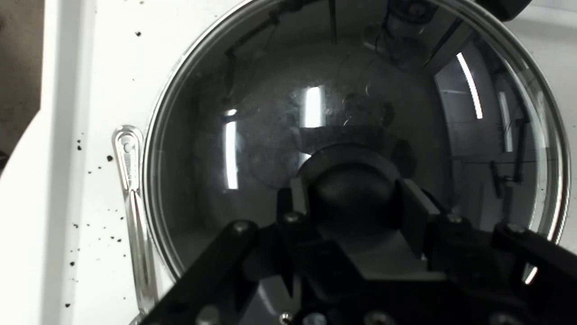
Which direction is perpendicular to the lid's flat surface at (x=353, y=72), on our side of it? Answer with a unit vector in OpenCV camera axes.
(-0.07, 0.06, -1.00)
